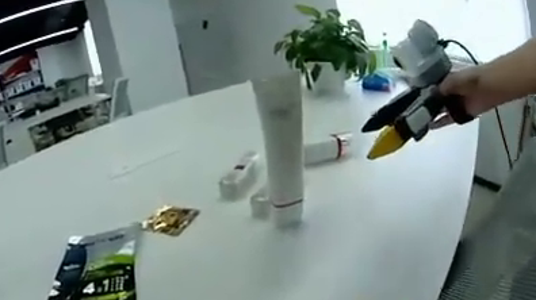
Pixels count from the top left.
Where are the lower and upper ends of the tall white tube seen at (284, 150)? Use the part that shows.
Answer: (286, 226) and (277, 74)
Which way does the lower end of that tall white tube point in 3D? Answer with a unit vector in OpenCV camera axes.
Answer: (0.07, 0.94, 0.35)
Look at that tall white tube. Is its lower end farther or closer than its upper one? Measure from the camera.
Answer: Farther.
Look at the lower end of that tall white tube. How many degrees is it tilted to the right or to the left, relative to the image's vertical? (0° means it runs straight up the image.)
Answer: 3° right.
